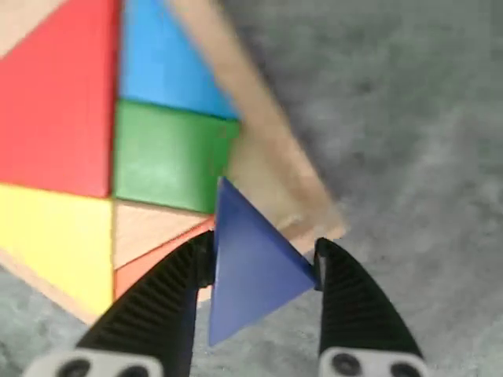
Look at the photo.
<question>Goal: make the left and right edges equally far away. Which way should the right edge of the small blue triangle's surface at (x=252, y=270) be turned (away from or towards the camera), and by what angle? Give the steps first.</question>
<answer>Normal (right, down, forward): (-0.08, 0.39, -0.92)
Result: Turn it away from the camera by 5°</answer>
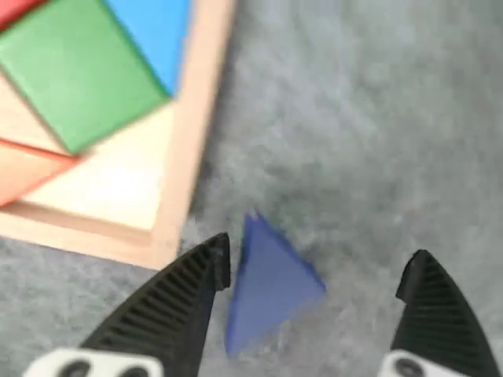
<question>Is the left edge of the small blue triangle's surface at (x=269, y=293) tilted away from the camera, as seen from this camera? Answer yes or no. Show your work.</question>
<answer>Normal (right, down, forward): (0.08, 0.43, -0.90)
Result: No</answer>
